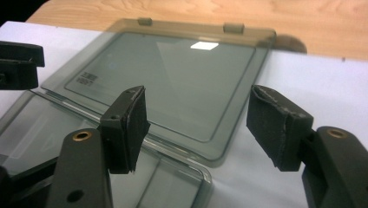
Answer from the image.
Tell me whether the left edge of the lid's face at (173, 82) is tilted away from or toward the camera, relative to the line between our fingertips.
Away
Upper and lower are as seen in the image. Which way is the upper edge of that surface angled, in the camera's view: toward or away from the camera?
Away
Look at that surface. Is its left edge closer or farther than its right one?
Farther
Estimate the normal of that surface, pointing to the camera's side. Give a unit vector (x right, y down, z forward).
[-0.30, -0.48, -0.82]
